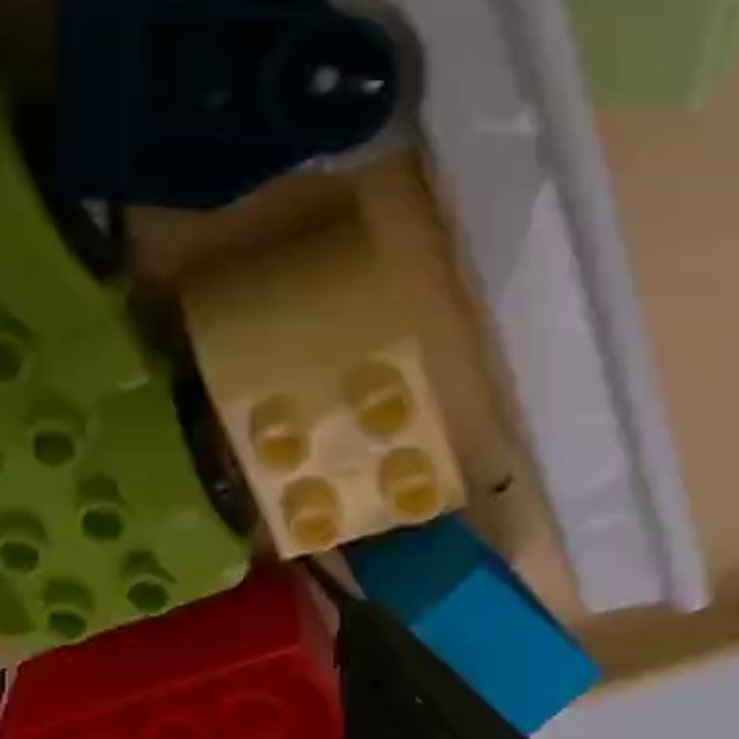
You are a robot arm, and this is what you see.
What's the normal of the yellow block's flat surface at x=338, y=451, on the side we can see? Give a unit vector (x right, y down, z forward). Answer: x=0.17, y=0.31, z=-0.93
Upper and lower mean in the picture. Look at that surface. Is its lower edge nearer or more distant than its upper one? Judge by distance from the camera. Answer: more distant
